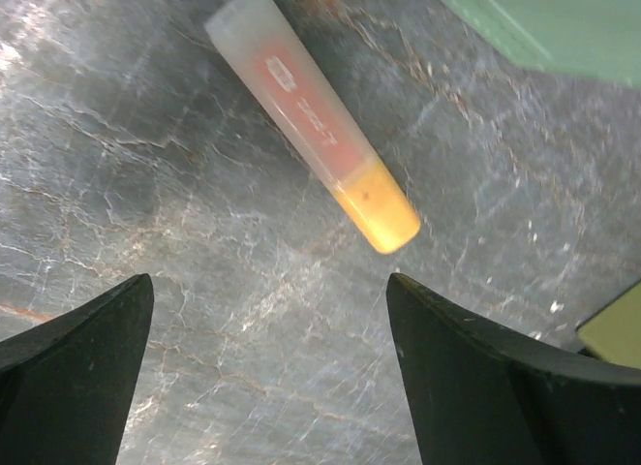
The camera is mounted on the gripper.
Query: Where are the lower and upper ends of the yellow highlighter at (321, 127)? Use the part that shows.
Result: (406, 243) and (228, 1)
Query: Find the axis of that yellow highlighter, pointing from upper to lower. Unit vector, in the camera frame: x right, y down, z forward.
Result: [0.56, 0.66, 0.49]
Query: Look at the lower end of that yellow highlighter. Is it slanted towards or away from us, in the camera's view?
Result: away
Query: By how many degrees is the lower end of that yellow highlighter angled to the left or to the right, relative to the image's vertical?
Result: 36 degrees right
